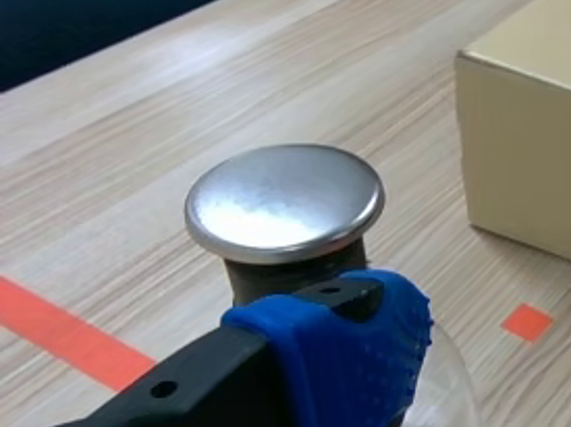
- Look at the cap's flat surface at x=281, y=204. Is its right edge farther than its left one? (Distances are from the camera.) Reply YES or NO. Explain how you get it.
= Normal (right, down, forward): x=-0.14, y=-0.78, z=-0.61
Result: NO
